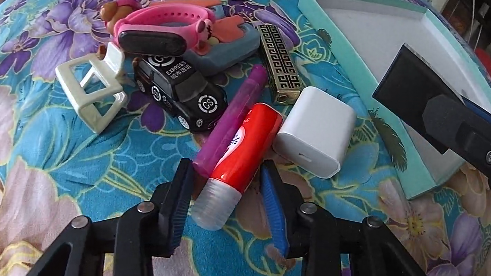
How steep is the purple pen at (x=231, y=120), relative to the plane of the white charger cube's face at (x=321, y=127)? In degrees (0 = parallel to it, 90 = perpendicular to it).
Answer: 7 degrees.
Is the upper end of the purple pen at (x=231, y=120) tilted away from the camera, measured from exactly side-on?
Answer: Yes.
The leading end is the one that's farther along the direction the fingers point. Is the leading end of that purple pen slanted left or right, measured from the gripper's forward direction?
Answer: Right.
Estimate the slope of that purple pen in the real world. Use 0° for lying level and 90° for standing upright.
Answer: 4 degrees.
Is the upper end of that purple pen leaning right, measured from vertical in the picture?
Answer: Yes.
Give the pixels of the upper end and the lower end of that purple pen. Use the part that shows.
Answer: (x=264, y=67) and (x=198, y=173)
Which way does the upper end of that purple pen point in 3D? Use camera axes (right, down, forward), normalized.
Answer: x=0.41, y=-0.76, z=0.51
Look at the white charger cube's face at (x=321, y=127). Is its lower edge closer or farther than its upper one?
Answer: Closer.
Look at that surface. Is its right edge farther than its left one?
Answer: Yes.
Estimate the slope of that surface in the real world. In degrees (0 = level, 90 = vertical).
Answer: 3 degrees.
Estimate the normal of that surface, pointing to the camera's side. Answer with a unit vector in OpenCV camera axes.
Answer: x=0.10, y=-0.41, z=-0.91
